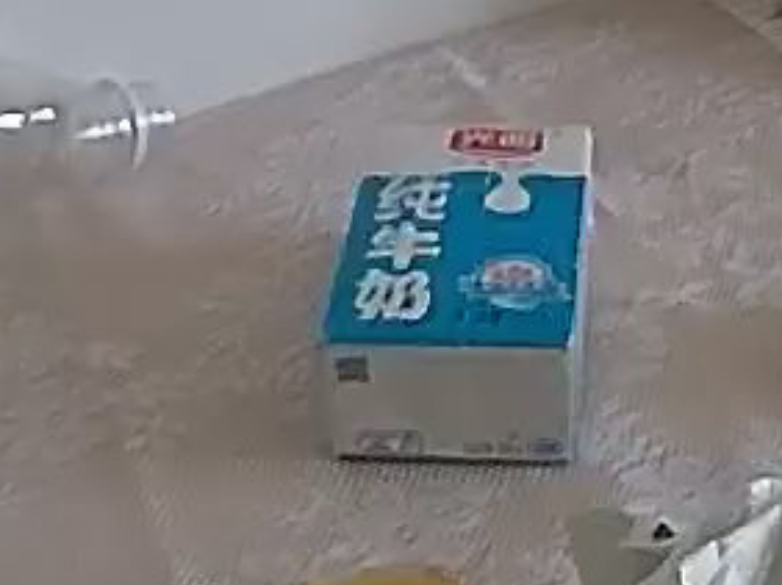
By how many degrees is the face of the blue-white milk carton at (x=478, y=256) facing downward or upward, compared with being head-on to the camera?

up by 54°

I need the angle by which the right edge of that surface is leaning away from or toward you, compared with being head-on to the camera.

toward by 3°

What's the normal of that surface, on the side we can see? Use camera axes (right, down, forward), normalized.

[-0.06, -0.80, -0.60]

